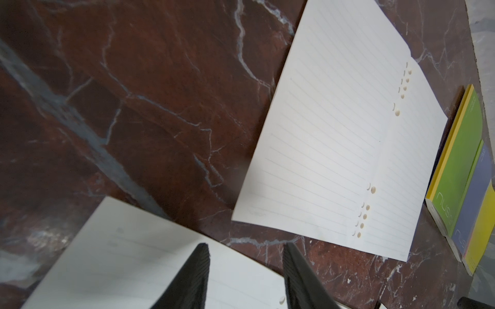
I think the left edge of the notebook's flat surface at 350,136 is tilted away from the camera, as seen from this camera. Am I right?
No.

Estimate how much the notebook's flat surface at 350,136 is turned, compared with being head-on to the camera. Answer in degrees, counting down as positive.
4

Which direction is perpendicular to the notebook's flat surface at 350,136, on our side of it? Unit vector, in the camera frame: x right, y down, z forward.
(0.45, 0.11, -0.88)

